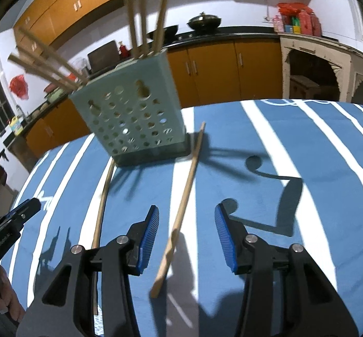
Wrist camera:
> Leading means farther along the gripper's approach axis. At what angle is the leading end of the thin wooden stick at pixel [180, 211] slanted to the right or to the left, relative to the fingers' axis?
15° to the right
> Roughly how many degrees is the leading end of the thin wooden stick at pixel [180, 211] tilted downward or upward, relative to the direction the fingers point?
34° upward
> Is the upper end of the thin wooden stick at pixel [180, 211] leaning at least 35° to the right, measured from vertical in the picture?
No
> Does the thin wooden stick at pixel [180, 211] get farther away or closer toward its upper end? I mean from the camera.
Farther away
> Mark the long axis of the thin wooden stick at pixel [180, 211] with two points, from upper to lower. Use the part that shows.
[205, 122] and [155, 298]
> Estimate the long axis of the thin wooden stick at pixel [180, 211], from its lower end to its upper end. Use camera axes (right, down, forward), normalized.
(0.24, -0.73, 0.64)
